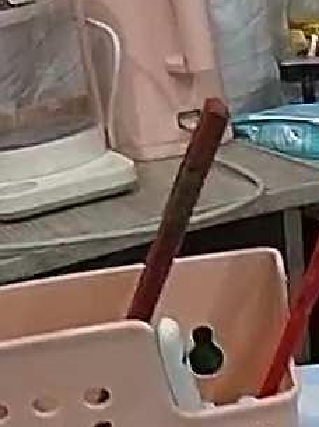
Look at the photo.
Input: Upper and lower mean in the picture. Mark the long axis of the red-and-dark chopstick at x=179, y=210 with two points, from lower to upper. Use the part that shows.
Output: x=138, y=321 and x=221, y=100
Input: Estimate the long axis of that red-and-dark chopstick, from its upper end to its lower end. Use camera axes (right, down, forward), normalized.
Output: [-0.33, 0.92, 0.21]
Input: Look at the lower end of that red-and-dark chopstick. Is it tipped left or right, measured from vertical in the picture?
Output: Left
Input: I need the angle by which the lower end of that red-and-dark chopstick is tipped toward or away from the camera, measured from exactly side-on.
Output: Away by 12 degrees
